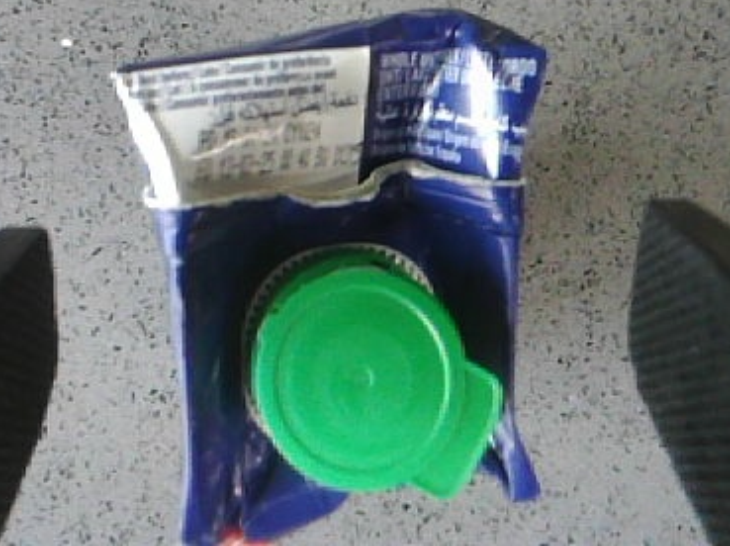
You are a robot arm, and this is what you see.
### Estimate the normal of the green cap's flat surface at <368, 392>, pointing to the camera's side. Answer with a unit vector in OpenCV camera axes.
[-0.11, -0.05, -0.99]

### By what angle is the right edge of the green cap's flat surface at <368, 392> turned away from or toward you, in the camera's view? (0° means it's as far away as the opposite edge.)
6° toward me

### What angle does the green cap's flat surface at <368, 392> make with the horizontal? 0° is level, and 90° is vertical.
13°

